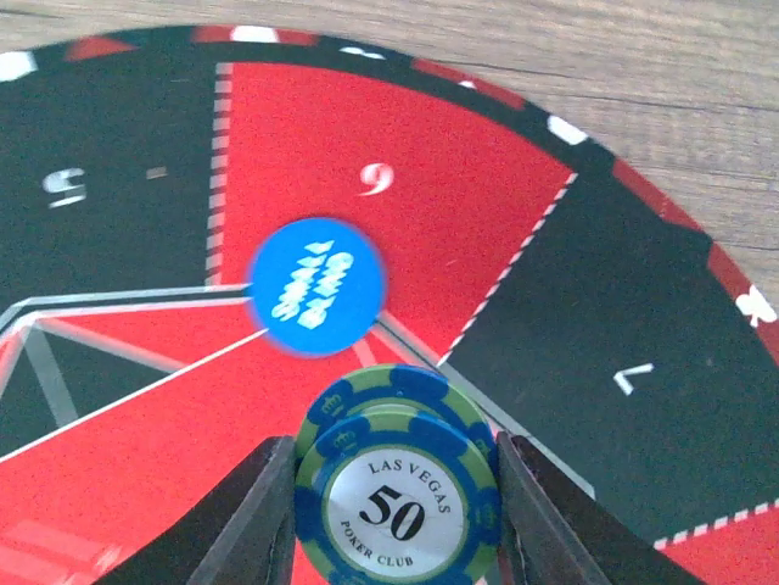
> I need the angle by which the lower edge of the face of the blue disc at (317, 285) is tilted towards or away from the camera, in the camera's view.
8 degrees towards.
